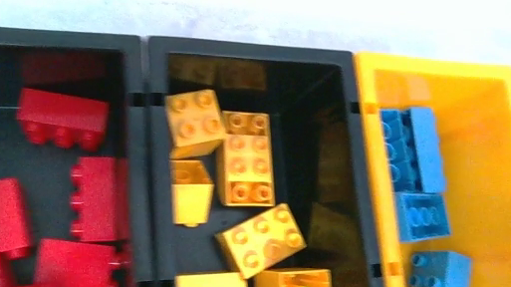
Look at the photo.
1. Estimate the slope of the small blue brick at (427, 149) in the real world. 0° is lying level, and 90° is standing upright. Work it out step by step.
Ends: lower (435, 193); upper (418, 105)
Axis, upper to lower (right, down, forward): x=0.12, y=0.96, z=-0.26
Up: x=0.39, y=-0.28, z=-0.88
Result: 1°.
